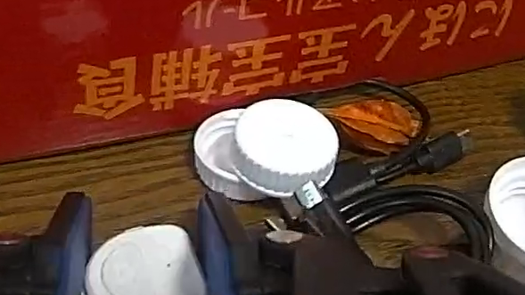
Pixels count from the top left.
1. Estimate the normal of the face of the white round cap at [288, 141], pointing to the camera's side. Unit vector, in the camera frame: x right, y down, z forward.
(0.20, -0.63, -0.75)
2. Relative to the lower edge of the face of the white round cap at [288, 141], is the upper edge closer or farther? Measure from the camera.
farther
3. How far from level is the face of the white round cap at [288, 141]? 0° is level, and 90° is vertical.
9°
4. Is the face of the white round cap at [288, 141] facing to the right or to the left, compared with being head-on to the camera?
right
